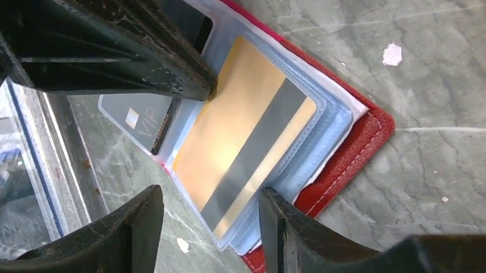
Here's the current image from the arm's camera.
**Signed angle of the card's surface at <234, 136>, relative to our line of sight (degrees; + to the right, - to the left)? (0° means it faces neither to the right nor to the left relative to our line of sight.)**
-42

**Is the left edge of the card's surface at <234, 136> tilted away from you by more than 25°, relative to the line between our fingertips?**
yes

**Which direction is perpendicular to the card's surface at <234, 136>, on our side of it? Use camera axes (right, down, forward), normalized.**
x=-0.64, y=0.06, z=-0.76

